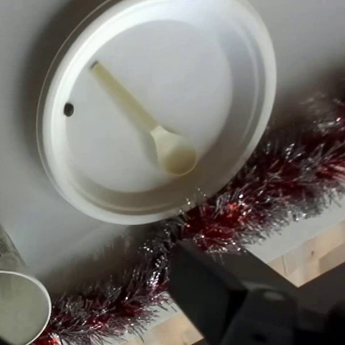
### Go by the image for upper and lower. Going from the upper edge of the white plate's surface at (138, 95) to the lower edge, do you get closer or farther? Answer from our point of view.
farther

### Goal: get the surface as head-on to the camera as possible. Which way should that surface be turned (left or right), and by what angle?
turn it left by 26 deg

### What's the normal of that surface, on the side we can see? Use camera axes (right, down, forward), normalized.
x=0.49, y=0.34, z=-0.81

